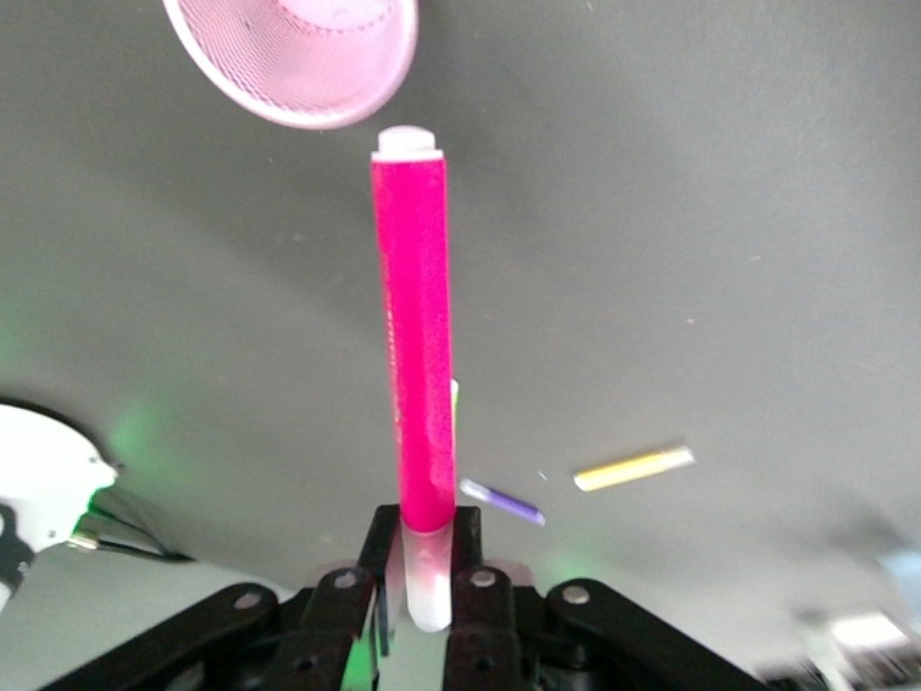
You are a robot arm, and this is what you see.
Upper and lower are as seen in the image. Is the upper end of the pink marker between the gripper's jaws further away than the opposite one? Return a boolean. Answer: False
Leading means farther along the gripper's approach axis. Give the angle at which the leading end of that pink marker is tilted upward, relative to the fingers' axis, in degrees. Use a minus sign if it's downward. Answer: -70
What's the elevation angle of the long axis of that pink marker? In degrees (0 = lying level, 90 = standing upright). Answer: 23°
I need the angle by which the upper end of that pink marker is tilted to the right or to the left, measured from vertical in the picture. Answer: 3° left
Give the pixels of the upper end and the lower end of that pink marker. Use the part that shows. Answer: <410, 127> and <433, 630>
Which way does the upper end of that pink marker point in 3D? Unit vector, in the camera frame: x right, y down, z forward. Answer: (-0.01, -0.91, -0.42)
